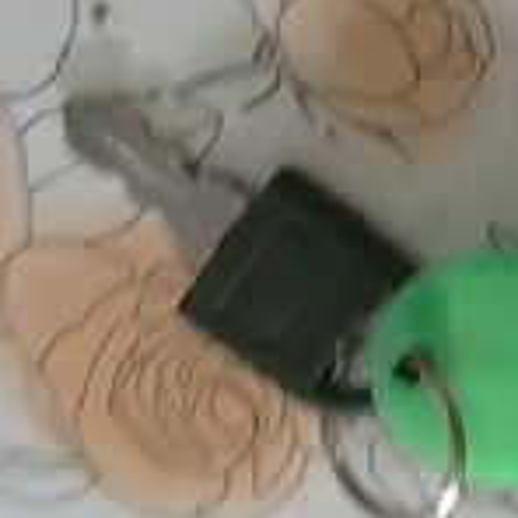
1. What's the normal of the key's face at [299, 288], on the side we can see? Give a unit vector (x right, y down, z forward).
x=-0.27, y=0.16, z=-0.95
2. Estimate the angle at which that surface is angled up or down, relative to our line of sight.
down by 10 degrees
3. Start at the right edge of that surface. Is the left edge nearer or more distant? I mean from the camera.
more distant
